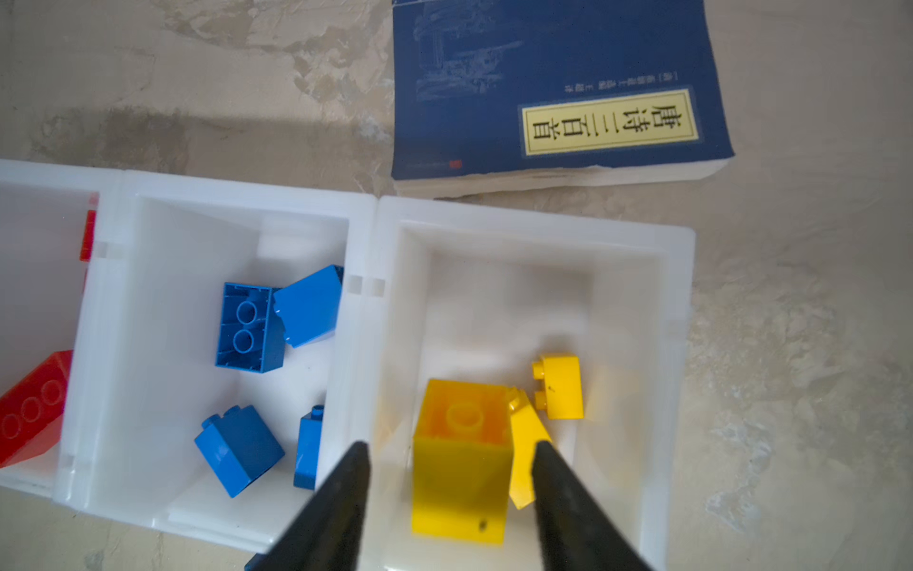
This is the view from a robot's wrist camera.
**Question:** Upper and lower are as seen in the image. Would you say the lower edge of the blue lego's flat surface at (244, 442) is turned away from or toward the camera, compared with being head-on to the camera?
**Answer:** Toward.

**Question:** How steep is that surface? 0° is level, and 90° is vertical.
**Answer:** 87 deg.

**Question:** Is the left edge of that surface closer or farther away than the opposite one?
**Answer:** Closer.

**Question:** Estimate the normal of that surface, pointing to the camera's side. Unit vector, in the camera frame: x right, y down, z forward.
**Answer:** x=0.75, y=-0.65, z=-0.11

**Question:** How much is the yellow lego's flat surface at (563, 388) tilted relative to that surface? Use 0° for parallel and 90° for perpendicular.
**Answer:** 85 deg.

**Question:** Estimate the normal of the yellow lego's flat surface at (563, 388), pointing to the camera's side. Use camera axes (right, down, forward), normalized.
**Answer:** x=-0.08, y=-0.05, z=-1.00

